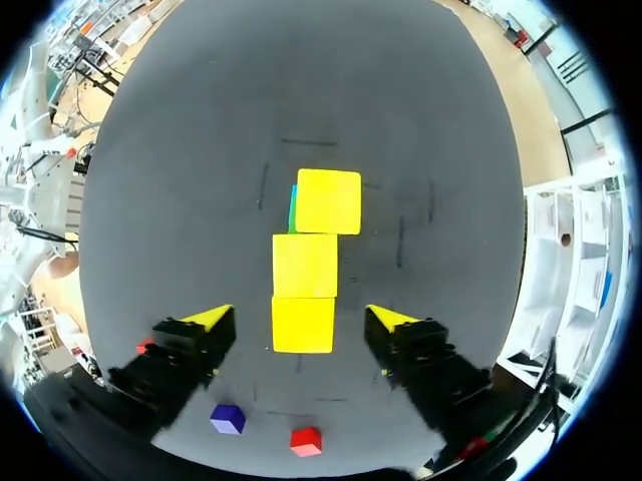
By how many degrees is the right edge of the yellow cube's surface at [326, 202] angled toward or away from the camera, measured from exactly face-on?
4° away
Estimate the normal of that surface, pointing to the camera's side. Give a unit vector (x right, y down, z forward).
[0.05, 0.03, -1.00]
